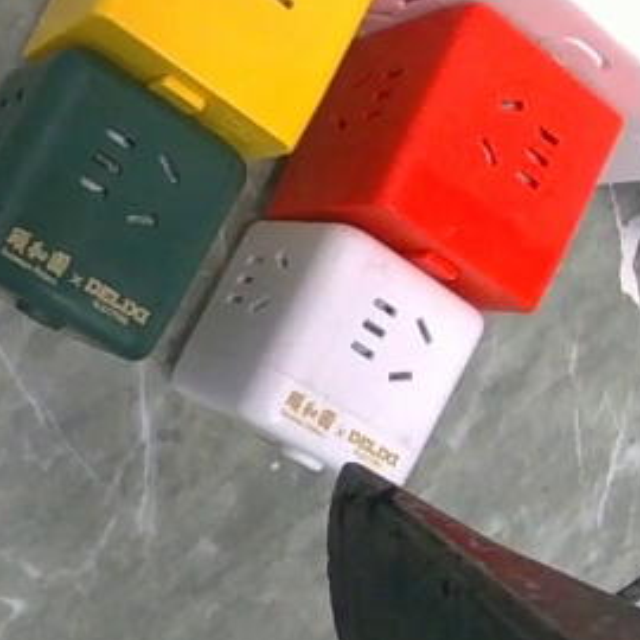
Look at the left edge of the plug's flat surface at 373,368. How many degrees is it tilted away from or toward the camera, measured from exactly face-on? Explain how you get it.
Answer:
Normal (right, down, forward): [0.53, 0.10, -0.84]
Result: Toward by 35°
